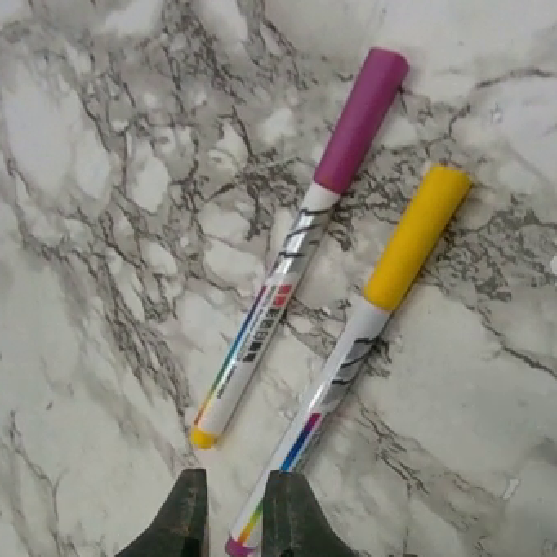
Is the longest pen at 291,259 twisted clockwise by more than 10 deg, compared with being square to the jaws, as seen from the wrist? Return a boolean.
true
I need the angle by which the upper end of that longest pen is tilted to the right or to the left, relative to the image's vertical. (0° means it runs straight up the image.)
26 deg to the right
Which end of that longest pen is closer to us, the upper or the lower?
the upper end
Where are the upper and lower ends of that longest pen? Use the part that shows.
395,52 and 198,447
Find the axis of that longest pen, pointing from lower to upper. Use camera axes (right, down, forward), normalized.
(0.43, -0.87, -0.25)
